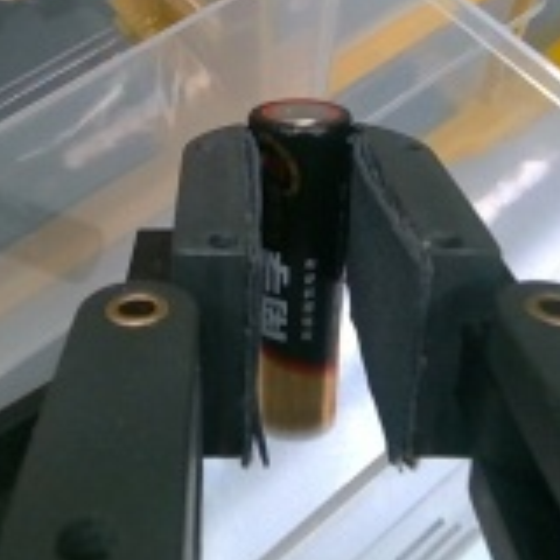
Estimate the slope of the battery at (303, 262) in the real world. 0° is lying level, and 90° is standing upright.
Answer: 43 deg.
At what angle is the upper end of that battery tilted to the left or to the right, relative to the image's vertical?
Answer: 1 deg to the right.
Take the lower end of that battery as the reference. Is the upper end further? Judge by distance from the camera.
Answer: No.
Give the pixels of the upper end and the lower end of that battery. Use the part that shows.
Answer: (305, 99) and (301, 435)
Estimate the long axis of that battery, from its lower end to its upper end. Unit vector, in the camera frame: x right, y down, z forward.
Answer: [0.01, -0.95, -0.32]
